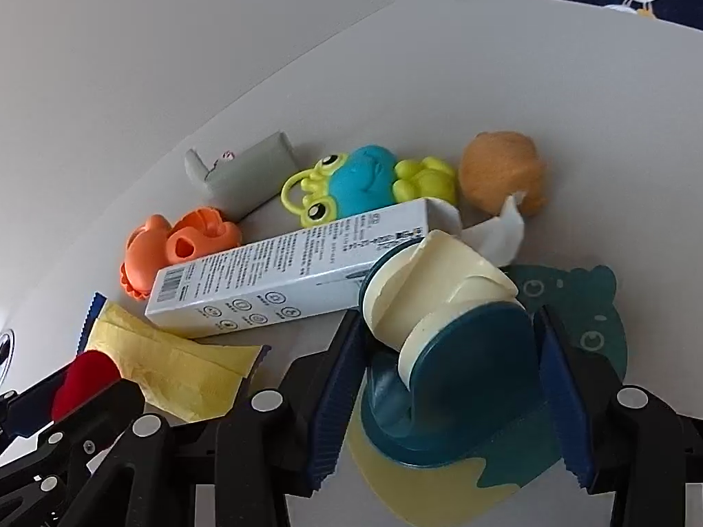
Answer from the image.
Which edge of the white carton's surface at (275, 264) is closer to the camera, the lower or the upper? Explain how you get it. Normal (right, down, forward): (-0.35, -0.57, -0.74)
Result: the lower edge
